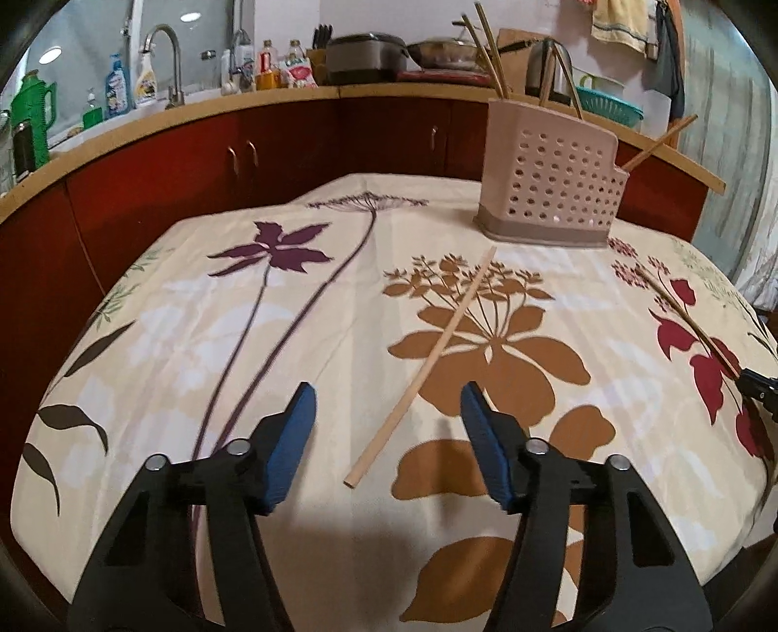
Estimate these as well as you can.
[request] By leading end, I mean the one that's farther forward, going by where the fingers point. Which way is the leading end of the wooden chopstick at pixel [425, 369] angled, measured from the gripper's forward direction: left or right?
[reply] Right.
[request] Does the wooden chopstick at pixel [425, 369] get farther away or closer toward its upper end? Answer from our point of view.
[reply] Farther away.
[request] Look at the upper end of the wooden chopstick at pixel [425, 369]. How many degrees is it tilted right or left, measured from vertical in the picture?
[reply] 32° right.
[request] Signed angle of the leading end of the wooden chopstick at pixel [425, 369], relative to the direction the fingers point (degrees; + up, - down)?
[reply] 25
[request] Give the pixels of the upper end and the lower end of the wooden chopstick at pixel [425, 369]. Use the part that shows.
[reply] [495, 247] and [348, 486]
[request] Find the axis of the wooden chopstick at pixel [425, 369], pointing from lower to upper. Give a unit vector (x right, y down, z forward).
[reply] x=0.49, y=-0.57, z=0.66
